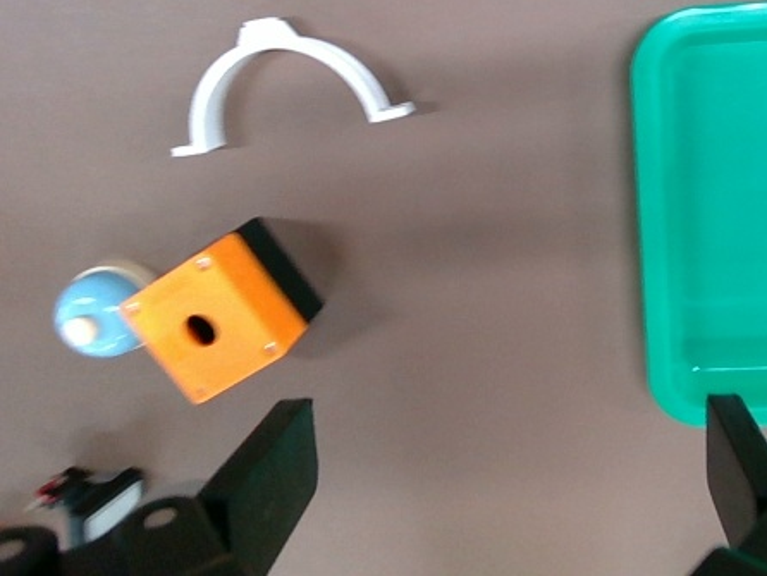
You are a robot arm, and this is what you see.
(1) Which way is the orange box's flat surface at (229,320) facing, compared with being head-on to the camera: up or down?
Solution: Down
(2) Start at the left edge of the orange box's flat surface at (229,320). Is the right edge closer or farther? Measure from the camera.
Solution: Closer
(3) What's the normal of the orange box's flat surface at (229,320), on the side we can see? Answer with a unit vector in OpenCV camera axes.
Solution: x=-0.31, y=0.41, z=-0.86
